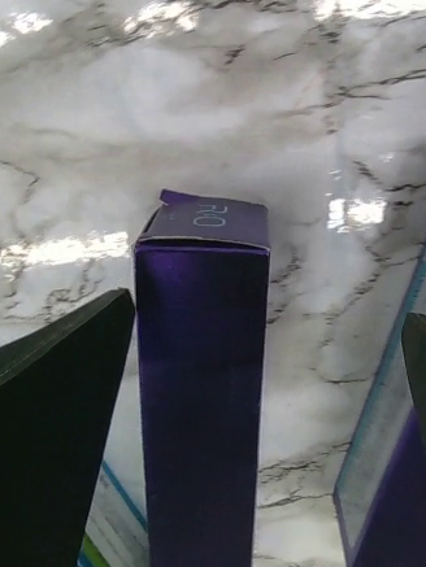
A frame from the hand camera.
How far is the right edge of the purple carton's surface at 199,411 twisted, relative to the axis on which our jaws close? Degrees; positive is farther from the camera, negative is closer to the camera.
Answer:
7
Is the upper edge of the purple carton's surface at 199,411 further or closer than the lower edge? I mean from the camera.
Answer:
Closer
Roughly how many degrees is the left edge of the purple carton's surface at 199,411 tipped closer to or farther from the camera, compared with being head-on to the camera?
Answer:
2° farther
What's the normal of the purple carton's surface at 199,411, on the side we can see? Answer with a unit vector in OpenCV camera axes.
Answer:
[-0.01, 0.43, -0.90]
